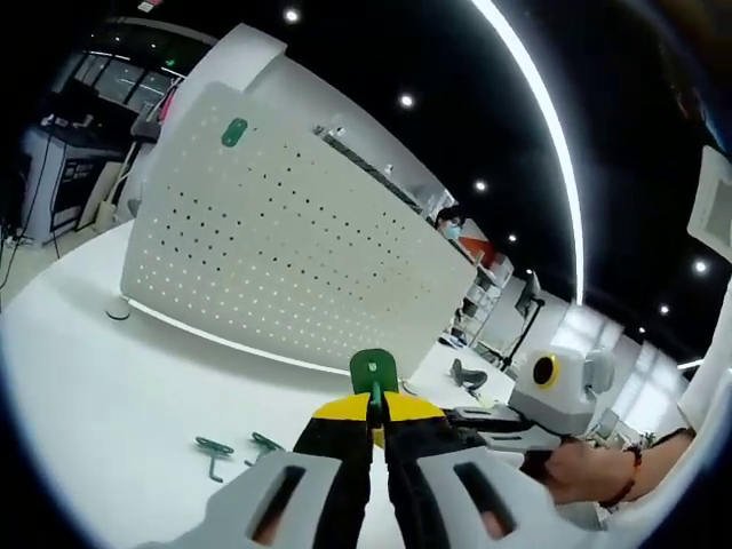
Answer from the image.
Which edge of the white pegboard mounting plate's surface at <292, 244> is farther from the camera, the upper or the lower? Lower.
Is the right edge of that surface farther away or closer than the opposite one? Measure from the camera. Farther away.
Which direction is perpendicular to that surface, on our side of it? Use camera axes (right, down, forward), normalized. (0.45, 0.35, -0.82)
